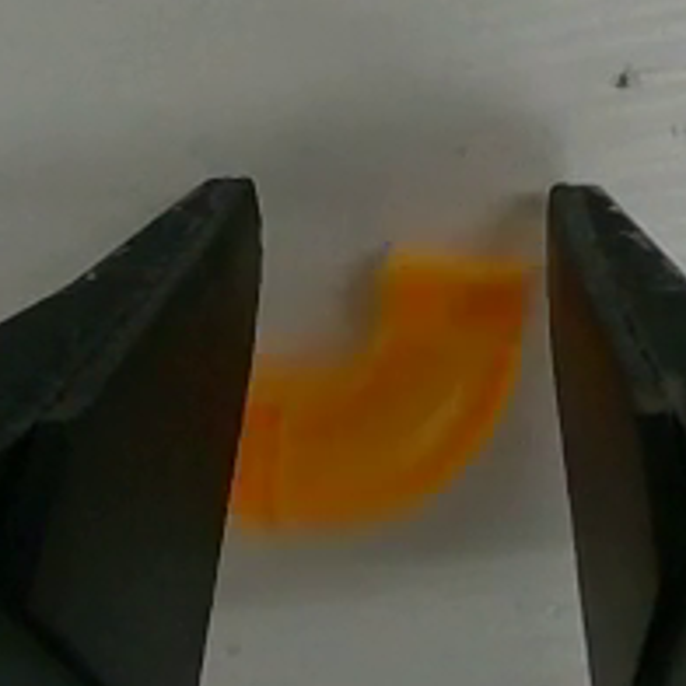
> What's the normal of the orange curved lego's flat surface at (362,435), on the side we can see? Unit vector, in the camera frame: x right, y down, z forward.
(-0.15, 0.27, -0.95)
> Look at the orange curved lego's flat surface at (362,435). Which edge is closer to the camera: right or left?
Right.
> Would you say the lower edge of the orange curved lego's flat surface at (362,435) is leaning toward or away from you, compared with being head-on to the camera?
Away.
